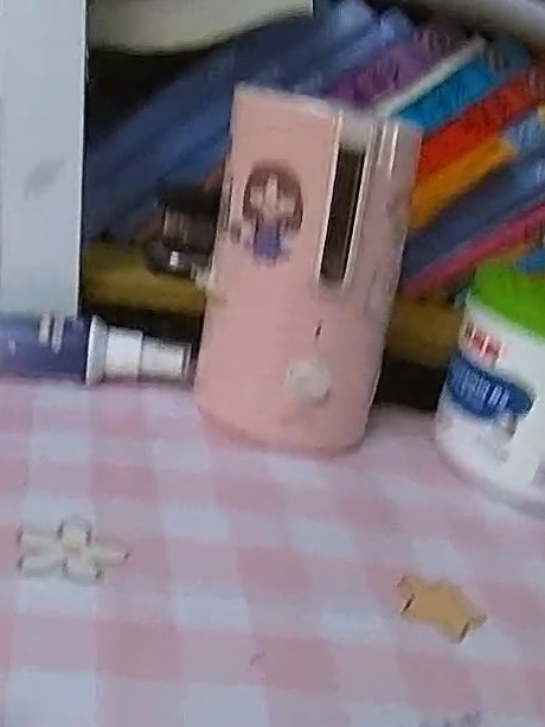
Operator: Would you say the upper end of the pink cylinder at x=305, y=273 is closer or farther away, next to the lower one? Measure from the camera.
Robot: closer
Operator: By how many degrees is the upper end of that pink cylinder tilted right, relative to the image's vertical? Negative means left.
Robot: 9
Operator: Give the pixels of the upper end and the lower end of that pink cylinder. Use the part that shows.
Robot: x=329, y=102 and x=274, y=446
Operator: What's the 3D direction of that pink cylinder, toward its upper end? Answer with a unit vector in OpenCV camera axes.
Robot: (0.19, -0.92, -0.34)
